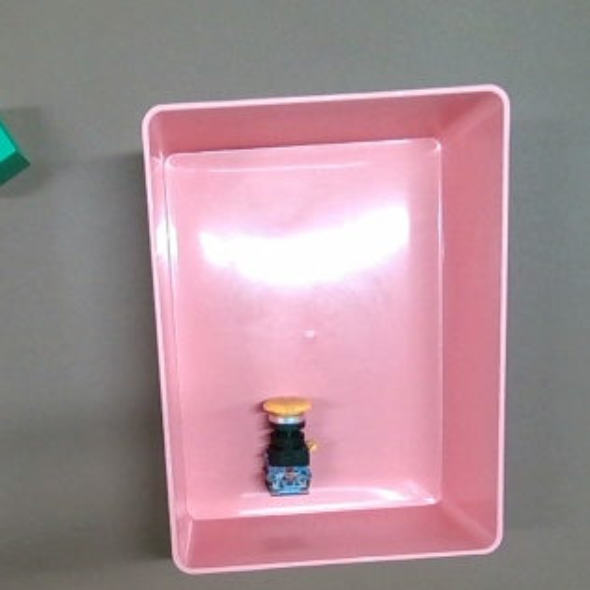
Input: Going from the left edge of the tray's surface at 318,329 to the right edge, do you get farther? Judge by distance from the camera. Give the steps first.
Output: Normal (right, down, forward): x=0.14, y=0.00, z=-0.99
Result: yep
